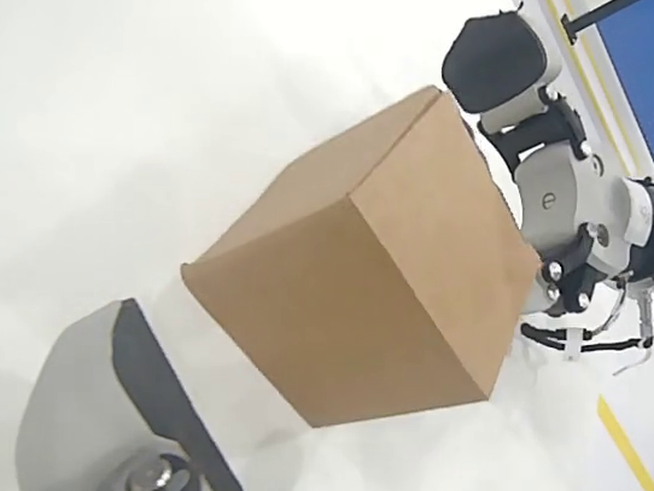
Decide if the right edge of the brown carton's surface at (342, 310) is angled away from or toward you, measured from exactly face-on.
toward me
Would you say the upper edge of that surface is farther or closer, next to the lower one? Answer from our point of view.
closer
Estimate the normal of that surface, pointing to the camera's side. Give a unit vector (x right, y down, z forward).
x=-0.43, y=0.56, z=-0.71
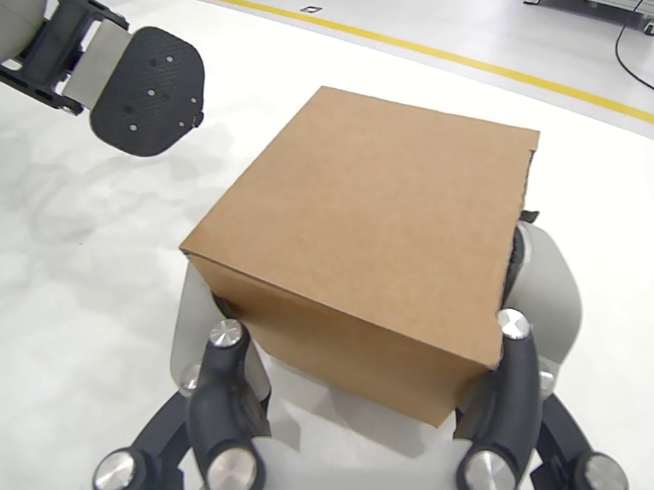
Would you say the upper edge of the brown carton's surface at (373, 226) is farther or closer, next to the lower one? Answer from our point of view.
farther
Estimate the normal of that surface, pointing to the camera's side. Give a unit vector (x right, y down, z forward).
x=-0.11, y=-0.56, z=-0.82
